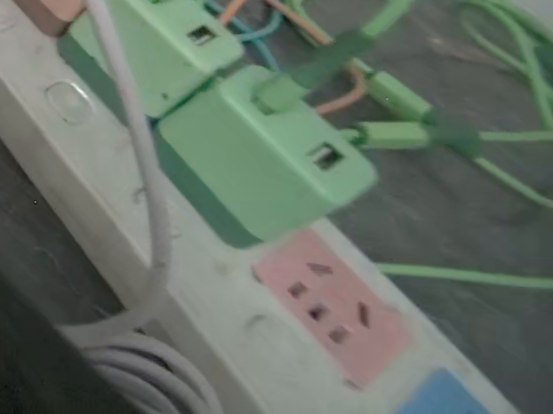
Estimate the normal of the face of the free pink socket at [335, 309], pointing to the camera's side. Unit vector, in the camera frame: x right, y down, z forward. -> (0.62, -0.40, -0.67)
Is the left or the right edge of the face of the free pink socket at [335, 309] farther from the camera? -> right
